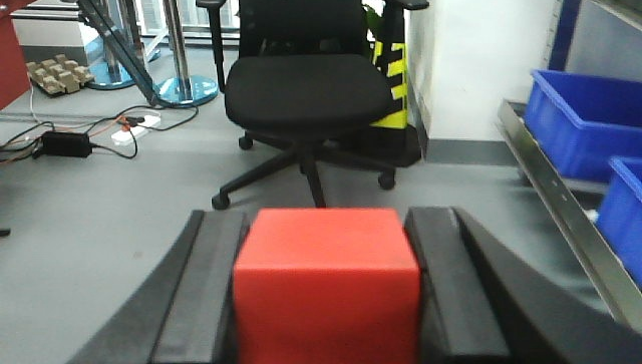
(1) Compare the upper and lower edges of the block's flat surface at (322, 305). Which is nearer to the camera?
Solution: The upper edge
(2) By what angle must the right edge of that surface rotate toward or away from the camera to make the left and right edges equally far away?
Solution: Turn it away from the camera by 1°
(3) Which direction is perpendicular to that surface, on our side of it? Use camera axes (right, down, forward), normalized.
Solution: (-0.02, 0.44, -0.90)
